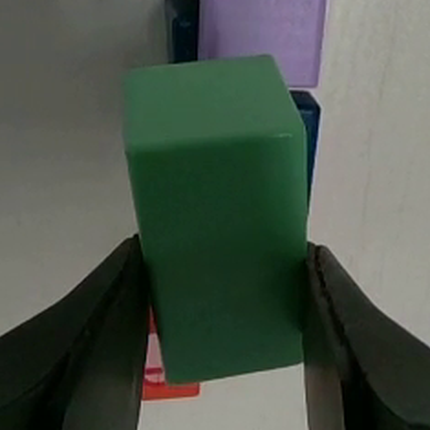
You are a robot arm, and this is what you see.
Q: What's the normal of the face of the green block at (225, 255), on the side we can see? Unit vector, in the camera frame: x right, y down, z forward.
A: [0.10, 0.60, -0.79]
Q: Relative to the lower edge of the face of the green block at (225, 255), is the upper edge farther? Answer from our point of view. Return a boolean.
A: False
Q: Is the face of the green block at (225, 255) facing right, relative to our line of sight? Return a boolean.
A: True
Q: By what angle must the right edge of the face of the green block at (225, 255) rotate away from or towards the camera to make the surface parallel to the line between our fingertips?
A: Turn it 9° towards the camera
